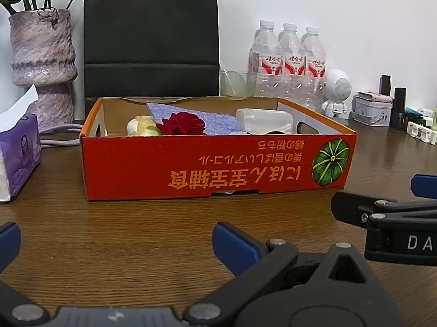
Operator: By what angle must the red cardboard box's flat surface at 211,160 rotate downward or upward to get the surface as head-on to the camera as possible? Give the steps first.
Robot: Normal (right, down, forward): (0.27, 0.43, -0.86)
Result: Turn it 26° up.
